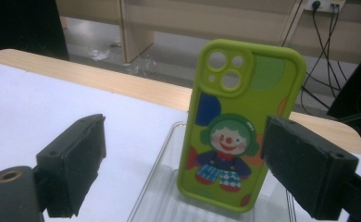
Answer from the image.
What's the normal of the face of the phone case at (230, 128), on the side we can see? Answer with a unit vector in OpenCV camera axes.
x=-0.22, y=0.35, z=-0.91
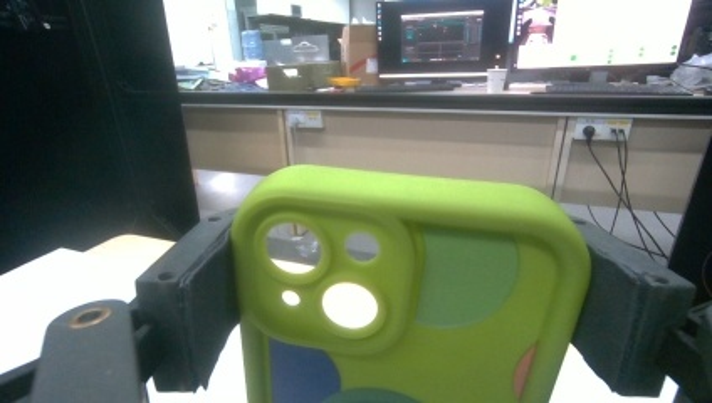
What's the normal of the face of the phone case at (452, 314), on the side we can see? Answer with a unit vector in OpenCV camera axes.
x=-0.11, y=0.26, z=-0.96
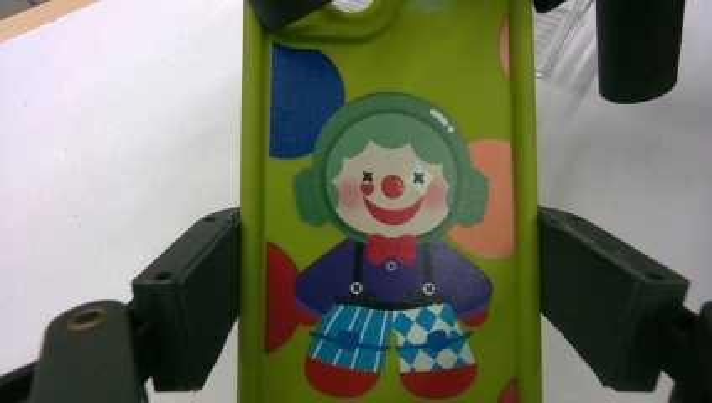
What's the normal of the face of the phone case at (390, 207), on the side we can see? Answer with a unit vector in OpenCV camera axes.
x=0.01, y=-0.09, z=-1.00
